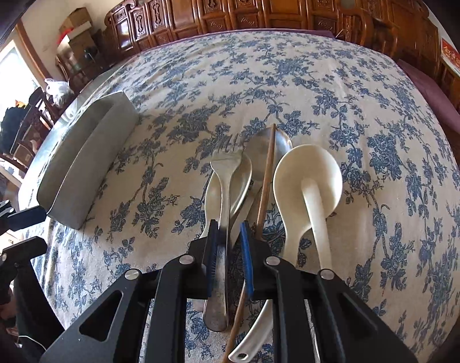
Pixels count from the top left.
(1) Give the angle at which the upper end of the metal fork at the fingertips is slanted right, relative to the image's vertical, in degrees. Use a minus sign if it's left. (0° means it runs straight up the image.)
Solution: 3
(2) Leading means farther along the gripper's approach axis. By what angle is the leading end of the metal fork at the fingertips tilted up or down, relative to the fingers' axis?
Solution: up by 47°
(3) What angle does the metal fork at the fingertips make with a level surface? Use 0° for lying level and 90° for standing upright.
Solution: 0°
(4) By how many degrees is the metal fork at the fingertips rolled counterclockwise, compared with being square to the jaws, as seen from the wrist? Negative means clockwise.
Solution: -3
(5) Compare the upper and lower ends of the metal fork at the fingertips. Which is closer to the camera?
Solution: the lower end
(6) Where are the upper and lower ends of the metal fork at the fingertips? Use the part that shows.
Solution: x=228, y=134 and x=219, y=331
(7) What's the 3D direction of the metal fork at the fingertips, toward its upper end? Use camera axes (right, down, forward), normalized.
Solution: x=0.03, y=-0.88, z=0.48
